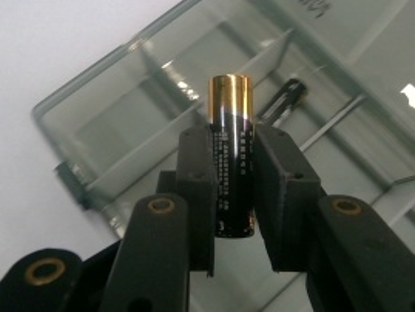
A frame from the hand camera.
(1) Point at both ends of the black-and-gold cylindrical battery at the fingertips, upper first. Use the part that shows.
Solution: (230, 74) and (237, 237)
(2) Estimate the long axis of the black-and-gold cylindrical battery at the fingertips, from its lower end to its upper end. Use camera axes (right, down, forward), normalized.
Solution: (-0.03, -0.99, 0.10)
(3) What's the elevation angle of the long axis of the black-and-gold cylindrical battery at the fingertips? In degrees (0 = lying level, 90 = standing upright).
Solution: 7 degrees
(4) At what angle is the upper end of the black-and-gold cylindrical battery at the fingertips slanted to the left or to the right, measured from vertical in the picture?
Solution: 2 degrees to the left
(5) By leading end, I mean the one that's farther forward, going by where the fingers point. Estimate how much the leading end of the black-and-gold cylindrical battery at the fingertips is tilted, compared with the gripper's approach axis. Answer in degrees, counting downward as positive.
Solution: -64
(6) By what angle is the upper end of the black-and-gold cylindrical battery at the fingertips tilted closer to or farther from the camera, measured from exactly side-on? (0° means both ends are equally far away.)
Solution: 6 degrees farther from the camera
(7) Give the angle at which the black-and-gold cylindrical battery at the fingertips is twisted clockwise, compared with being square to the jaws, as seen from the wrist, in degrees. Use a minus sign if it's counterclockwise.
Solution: -2
